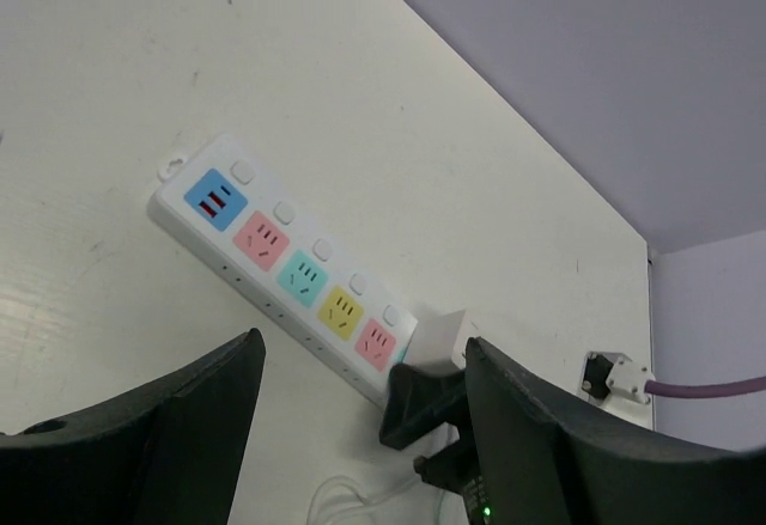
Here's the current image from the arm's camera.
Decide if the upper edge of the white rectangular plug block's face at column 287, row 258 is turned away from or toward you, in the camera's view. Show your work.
Normal (right, down, forward): x=0.63, y=-0.22, z=-0.75
Result: Away
